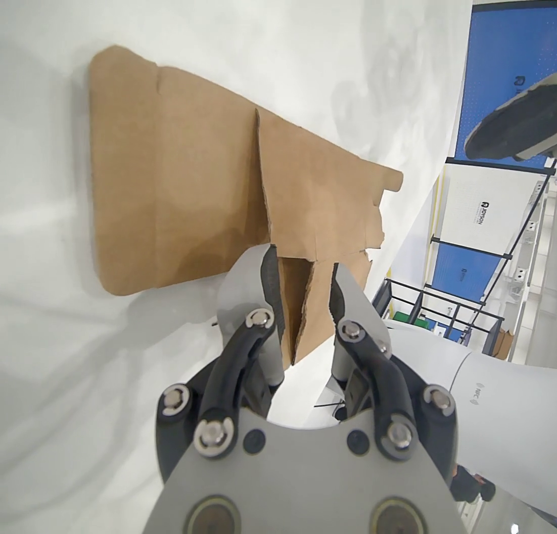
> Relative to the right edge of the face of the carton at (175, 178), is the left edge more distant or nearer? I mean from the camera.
nearer
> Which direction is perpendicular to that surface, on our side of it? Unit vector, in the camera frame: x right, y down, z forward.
[0.73, 0.30, -0.61]
